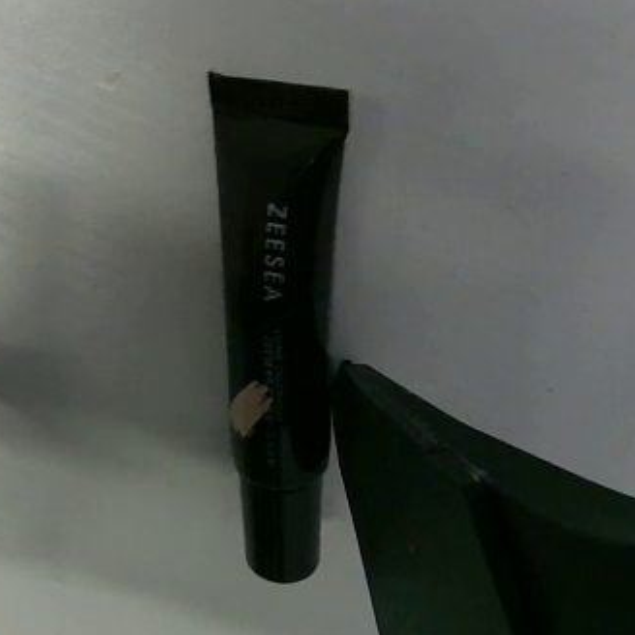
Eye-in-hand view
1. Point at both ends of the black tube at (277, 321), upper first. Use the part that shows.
(275, 71) and (277, 581)
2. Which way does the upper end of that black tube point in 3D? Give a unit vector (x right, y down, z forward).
(0.02, -0.91, -0.40)
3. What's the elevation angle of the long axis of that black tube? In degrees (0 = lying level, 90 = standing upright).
3 degrees.
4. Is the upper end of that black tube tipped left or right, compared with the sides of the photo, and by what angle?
0 degrees.
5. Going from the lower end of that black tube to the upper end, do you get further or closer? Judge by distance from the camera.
Closer.
